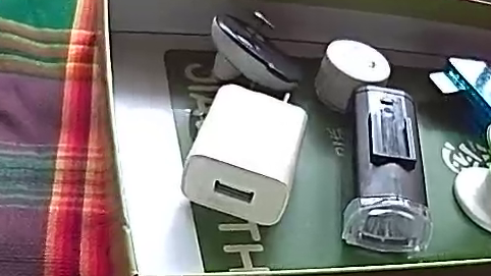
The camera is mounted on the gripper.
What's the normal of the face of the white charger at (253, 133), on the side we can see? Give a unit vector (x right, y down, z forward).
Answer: (0.23, -0.73, -0.64)
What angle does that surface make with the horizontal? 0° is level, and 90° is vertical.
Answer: 1 degree
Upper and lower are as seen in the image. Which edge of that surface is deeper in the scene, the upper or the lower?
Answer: upper
